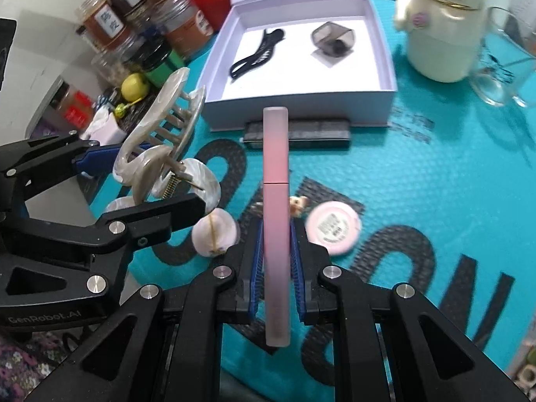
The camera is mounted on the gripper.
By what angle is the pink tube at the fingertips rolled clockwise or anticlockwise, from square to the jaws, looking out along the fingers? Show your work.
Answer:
Ends: upper column 274, row 107; lower column 277, row 346
Axis, lower to upper (right, down, forward): [-0.01, -1.00, 0.00]
Fingers: [0.03, -0.41, 0.91]
Result: anticlockwise by 1 degree
